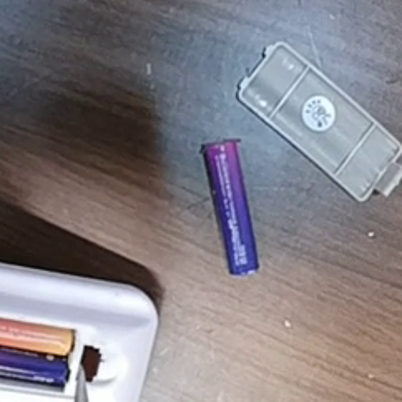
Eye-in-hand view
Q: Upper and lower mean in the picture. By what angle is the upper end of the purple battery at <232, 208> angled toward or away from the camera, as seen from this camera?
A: toward by 9 degrees
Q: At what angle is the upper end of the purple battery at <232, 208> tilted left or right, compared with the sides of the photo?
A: left by 12 degrees
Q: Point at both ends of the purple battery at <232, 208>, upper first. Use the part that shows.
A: <218, 142> and <245, 274>
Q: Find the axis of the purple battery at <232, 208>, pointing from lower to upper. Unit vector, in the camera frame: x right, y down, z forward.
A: (-0.21, -0.97, -0.13)
